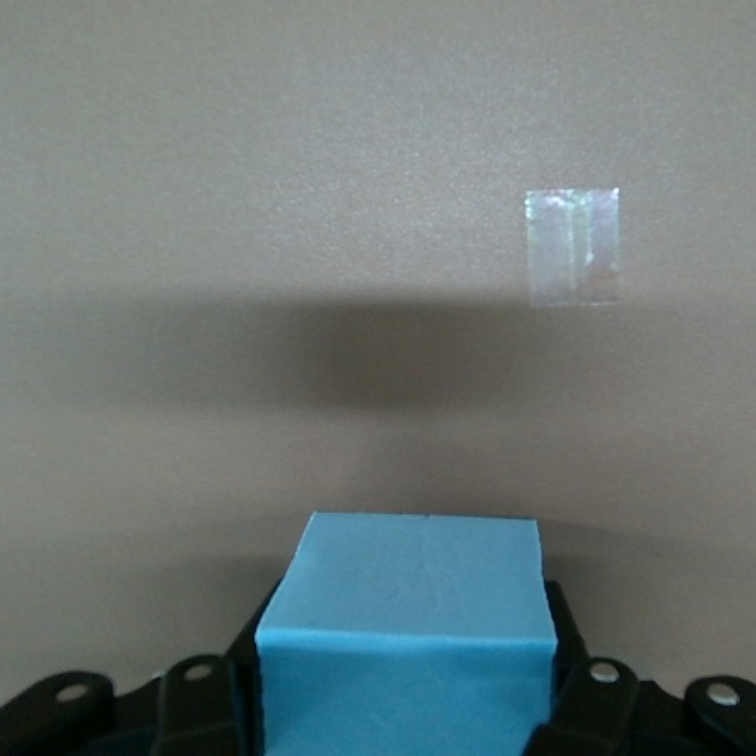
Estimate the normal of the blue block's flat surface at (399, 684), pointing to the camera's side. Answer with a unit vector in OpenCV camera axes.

x=-0.13, y=0.18, z=-0.97

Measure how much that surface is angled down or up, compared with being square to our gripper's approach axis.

5° down.

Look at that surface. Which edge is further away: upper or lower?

Lower.

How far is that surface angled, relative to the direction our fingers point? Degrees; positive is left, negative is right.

1

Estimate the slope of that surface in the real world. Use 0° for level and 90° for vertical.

2°.

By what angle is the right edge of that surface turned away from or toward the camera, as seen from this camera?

6° toward.

